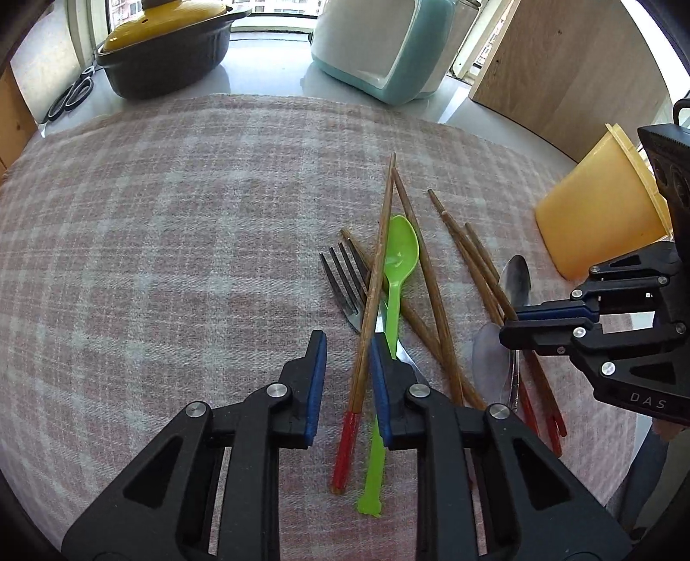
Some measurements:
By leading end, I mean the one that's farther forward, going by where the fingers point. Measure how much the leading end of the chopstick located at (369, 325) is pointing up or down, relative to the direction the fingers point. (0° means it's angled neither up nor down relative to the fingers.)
Up by 48°.
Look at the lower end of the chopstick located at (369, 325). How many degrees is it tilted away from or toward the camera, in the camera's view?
Toward by 26°.
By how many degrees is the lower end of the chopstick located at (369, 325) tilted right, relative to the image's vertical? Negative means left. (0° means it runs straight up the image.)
-9
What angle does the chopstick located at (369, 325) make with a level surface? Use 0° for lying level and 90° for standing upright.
2°.
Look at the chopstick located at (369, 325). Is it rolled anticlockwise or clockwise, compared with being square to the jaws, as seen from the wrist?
Clockwise.
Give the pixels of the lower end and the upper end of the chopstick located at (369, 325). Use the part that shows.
(337, 494) and (392, 152)
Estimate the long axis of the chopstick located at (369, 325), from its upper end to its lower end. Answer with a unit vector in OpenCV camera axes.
x=-0.18, y=0.89, z=-0.42
